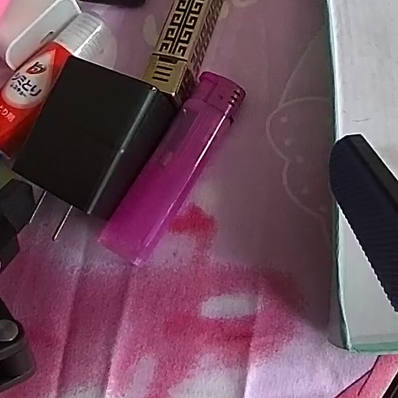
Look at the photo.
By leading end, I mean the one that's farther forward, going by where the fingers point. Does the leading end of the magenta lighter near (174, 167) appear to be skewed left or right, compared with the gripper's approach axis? Right
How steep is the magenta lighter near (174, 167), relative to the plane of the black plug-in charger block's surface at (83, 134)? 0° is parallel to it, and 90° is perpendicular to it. 8°
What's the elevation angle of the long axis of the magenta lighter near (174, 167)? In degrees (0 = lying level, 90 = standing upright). 2°
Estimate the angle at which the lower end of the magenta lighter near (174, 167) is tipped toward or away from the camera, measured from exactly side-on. Toward by 14°
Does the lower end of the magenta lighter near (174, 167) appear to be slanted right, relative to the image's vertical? Nope
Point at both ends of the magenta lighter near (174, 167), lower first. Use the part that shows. (117, 254) and (227, 78)
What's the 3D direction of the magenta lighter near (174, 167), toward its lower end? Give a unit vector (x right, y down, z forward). [-0.49, 0.85, -0.19]
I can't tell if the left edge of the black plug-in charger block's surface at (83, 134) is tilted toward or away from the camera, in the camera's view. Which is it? Away
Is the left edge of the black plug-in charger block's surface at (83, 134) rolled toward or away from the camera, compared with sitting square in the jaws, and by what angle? Away by 13°
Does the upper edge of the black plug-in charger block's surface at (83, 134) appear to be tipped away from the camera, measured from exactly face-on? Yep
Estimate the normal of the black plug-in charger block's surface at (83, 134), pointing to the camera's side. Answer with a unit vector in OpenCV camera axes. [-0.15, -0.13, -0.98]
